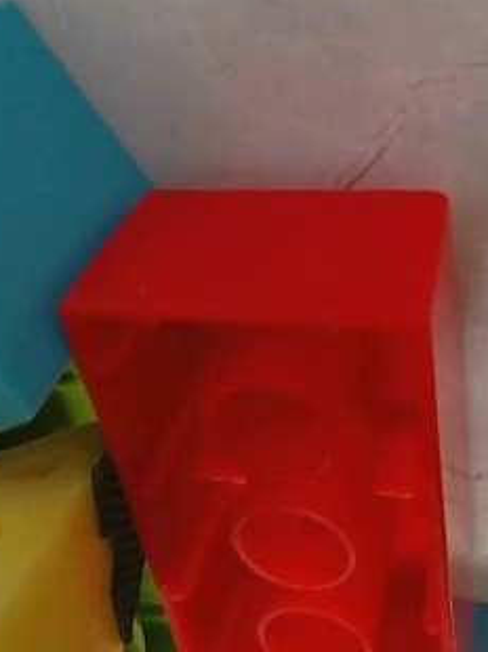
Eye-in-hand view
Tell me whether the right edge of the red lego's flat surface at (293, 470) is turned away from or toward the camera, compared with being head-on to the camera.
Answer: Toward the camera
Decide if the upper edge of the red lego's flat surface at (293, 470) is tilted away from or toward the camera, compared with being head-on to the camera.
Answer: Toward the camera
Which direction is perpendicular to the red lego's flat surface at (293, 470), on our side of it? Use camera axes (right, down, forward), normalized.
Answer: x=-0.20, y=0.59, z=-0.78
